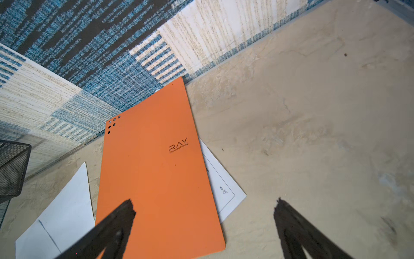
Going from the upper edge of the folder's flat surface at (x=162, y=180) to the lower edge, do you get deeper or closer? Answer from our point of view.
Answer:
closer
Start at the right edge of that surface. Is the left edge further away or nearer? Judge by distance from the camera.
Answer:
further away
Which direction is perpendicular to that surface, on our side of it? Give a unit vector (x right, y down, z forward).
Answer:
[-0.42, -0.36, -0.83]
